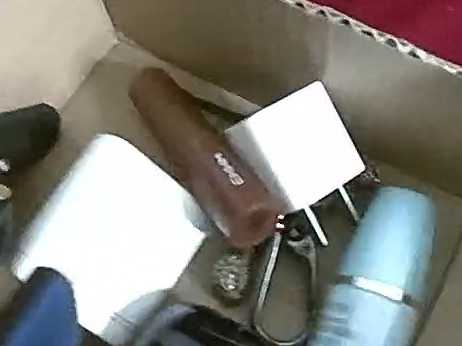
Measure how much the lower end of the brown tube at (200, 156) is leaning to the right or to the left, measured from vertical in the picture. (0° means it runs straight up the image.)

Right by 36°.

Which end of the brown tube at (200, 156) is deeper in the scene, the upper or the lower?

Upper.

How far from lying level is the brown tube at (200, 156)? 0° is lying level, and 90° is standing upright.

11°.

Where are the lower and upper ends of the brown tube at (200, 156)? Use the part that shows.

(265, 241) and (138, 69)

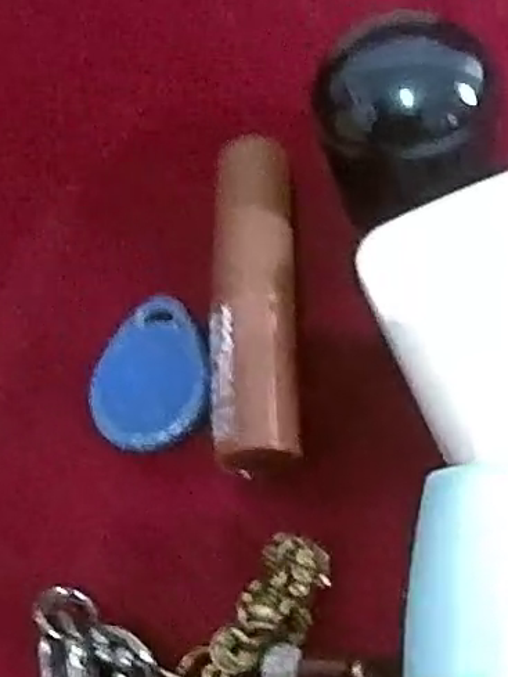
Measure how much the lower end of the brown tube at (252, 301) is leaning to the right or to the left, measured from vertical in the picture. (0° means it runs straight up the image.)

0°.

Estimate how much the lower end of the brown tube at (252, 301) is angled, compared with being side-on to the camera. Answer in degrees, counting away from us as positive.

-32

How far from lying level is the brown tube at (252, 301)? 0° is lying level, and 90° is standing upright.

1°.

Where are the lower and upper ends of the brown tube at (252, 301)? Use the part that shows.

(257, 468) and (255, 134)

